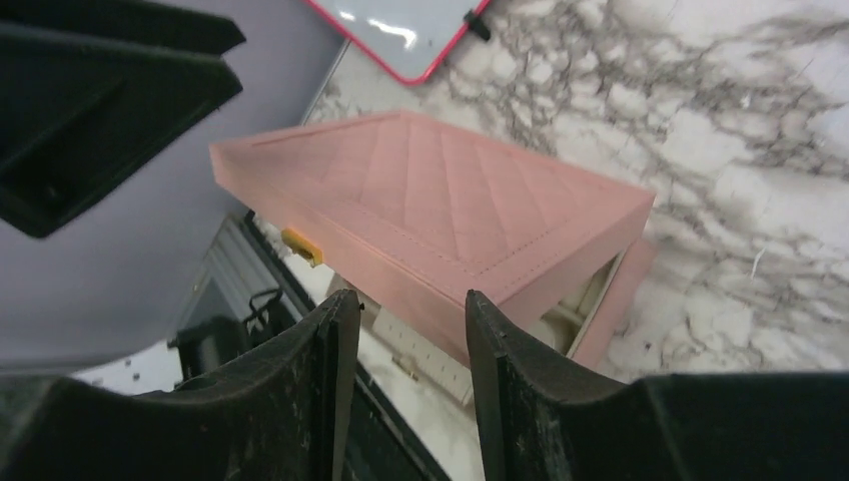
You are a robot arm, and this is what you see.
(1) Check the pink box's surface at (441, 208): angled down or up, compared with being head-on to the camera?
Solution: Up
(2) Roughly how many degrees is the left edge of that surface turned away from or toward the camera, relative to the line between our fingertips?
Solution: 6° toward the camera
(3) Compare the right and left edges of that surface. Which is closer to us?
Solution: The left edge
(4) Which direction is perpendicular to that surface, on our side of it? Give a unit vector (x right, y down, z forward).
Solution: (0.09, -0.85, -0.52)
